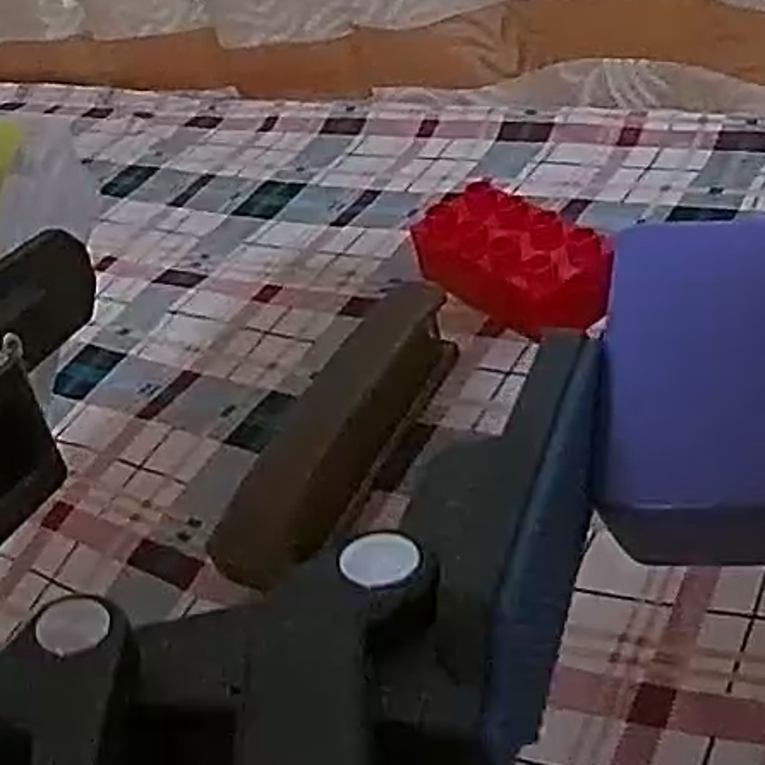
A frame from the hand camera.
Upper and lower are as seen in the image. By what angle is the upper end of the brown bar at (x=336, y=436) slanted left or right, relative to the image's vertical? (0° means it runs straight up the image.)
36° right
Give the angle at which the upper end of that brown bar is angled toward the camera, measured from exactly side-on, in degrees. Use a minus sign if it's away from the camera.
-35
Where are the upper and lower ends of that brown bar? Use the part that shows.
(x=443, y=292) and (x=233, y=581)
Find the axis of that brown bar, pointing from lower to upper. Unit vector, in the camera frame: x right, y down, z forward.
[0.47, -0.63, 0.62]
